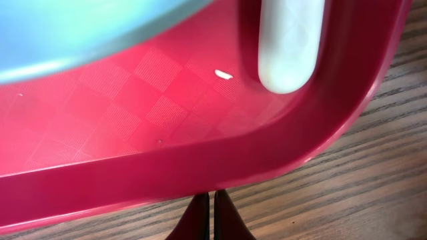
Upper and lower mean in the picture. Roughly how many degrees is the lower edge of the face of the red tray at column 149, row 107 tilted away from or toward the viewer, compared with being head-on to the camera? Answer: 22° away
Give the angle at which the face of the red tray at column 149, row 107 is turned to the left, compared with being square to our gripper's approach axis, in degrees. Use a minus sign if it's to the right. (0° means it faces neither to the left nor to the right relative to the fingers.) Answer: -9
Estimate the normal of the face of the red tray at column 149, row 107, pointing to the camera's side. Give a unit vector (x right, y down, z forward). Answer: [0.16, 0.43, -0.89]
